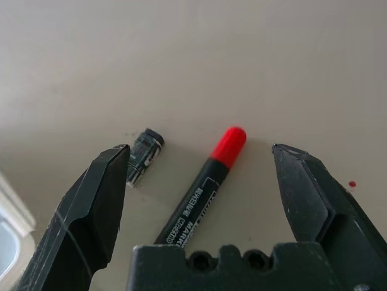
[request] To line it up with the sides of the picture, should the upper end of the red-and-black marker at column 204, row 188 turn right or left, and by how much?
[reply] turn it left by 32 degrees
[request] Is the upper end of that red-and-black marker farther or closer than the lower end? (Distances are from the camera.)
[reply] farther
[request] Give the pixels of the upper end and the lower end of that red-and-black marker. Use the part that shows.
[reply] column 241, row 128 and column 165, row 251
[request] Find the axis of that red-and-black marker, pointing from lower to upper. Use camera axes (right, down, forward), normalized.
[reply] x=0.53, y=-0.77, z=0.36
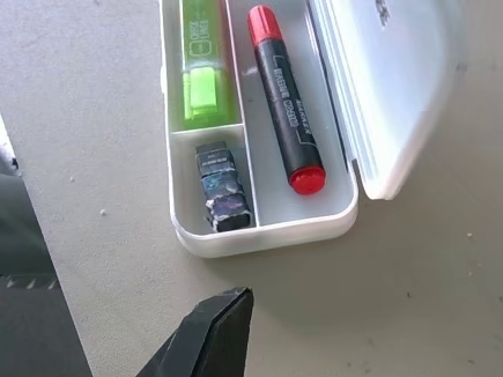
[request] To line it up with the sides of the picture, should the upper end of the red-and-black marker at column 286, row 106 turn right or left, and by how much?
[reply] turn it right by 17 degrees
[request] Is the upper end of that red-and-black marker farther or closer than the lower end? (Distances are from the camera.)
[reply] farther
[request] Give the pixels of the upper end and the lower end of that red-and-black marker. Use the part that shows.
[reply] column 255, row 6 and column 312, row 193
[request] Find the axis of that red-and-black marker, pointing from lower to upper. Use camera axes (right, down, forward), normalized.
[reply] x=-0.18, y=-0.80, z=0.58
